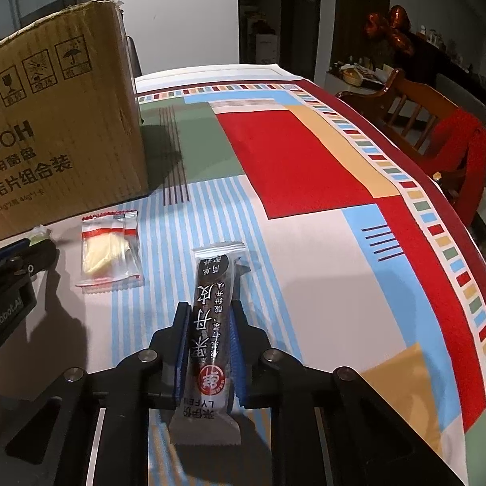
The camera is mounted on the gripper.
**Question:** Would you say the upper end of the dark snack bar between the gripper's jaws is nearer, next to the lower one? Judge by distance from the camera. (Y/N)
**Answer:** N

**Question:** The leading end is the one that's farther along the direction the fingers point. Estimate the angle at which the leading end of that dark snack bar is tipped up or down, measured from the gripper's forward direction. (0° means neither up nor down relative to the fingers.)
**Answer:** 41 deg up

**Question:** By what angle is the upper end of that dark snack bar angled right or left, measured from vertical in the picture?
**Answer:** 4 deg right

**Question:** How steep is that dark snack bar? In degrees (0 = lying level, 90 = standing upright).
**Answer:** 3 deg

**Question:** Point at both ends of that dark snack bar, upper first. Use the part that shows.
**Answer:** [216, 250] and [203, 448]

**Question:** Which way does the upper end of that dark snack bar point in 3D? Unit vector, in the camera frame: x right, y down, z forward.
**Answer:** [-0.01, -0.83, 0.56]

